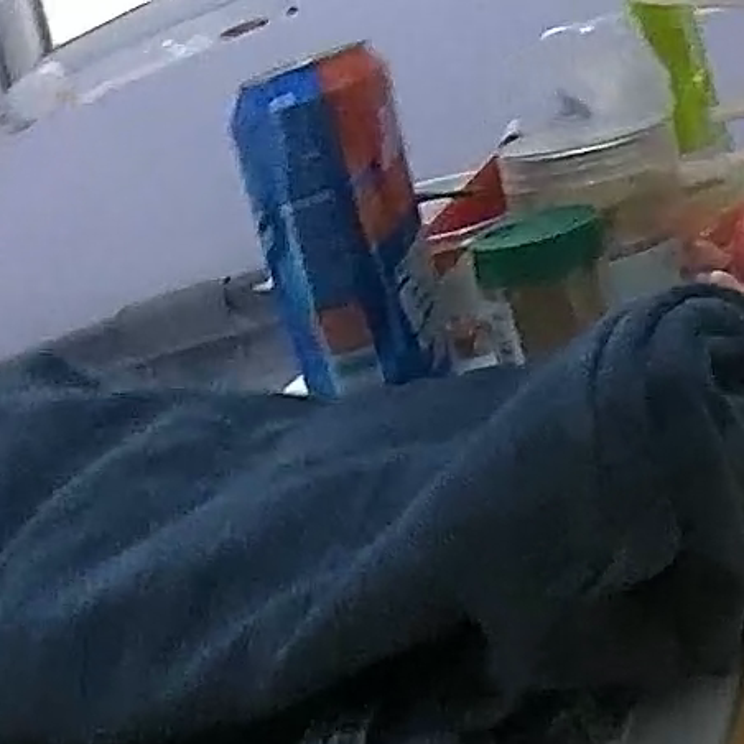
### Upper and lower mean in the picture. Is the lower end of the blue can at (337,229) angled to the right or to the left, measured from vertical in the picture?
Right.

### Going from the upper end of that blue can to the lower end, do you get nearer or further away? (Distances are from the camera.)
Further away.

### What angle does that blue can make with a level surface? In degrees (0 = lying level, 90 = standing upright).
89°.

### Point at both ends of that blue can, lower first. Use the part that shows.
(383,397) and (298,62)

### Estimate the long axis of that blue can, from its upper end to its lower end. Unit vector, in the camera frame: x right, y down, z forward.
x=0.31, y=0.91, z=0.28

